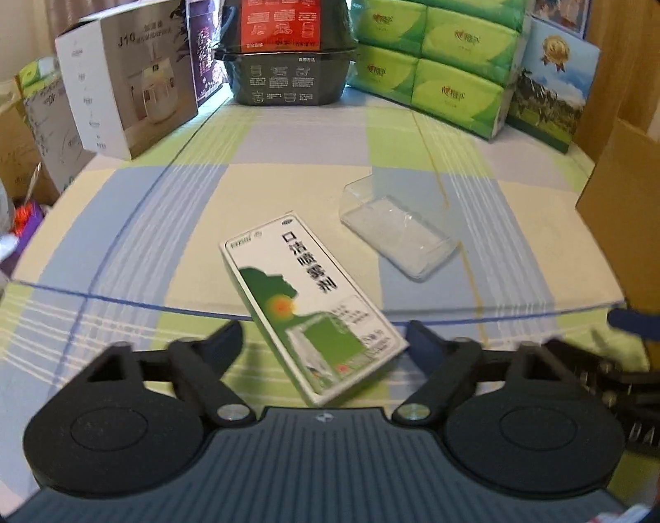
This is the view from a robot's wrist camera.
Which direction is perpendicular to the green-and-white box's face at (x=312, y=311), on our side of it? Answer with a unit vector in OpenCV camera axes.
(0.06, -0.59, -0.81)
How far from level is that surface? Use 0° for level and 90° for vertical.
3°
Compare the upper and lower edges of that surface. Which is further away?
Upper
